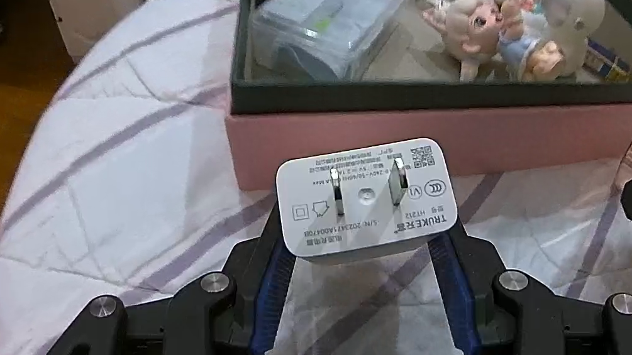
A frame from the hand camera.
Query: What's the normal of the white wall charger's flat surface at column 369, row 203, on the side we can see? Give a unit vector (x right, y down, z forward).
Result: (-0.08, -0.24, -0.97)
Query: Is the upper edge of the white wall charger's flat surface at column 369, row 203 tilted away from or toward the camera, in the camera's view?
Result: Away.
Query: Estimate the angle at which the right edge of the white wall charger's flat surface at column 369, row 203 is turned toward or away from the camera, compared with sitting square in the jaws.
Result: 0°.
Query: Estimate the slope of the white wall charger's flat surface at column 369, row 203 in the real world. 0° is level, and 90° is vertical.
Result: 21°.
